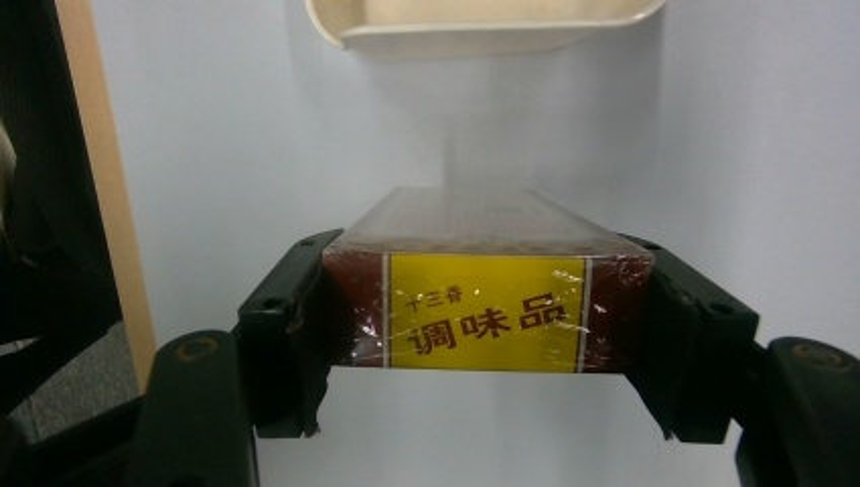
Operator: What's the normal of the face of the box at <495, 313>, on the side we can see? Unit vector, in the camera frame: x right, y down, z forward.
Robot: x=0.00, y=0.25, z=-0.97
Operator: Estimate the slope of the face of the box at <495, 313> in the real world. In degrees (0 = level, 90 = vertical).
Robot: 2 degrees
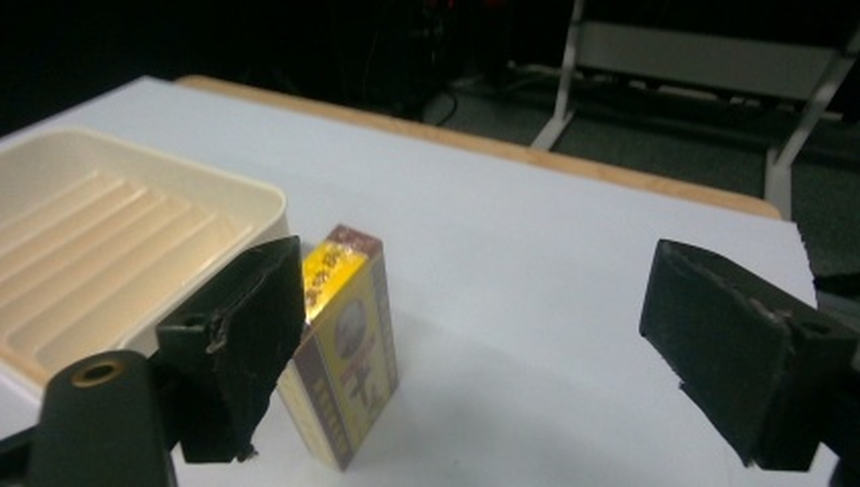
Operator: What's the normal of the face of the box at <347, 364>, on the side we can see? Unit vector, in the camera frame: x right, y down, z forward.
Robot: x=0.87, y=0.34, z=-0.36
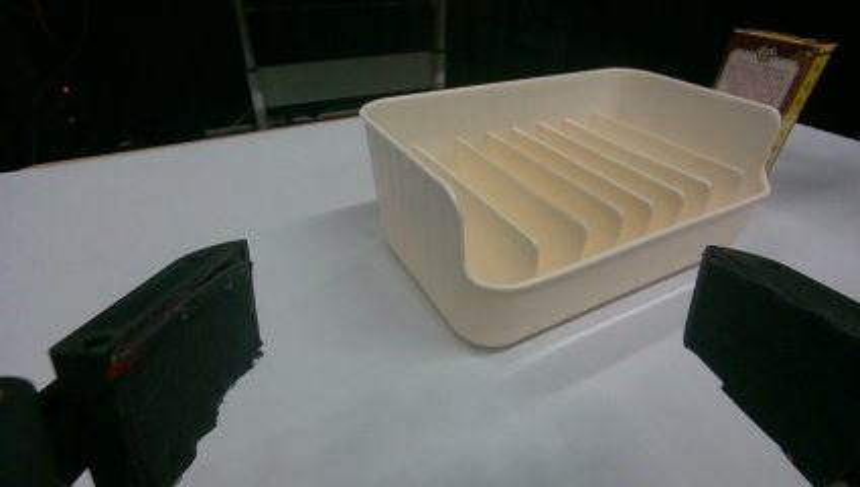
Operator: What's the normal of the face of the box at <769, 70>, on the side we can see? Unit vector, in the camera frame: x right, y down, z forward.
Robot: x=-0.86, y=0.17, z=-0.49
